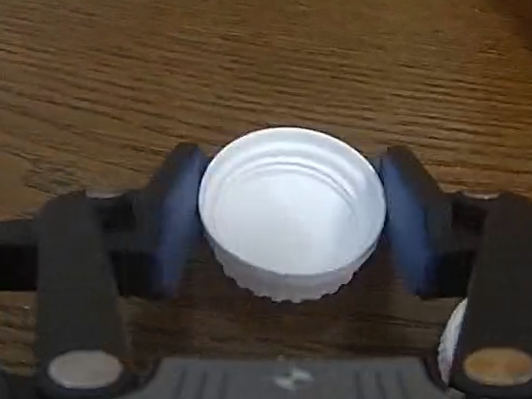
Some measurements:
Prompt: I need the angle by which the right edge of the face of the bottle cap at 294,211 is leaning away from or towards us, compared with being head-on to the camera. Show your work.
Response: Normal (right, down, forward): (0.03, -0.44, -0.90)
Result: away from us by 4°

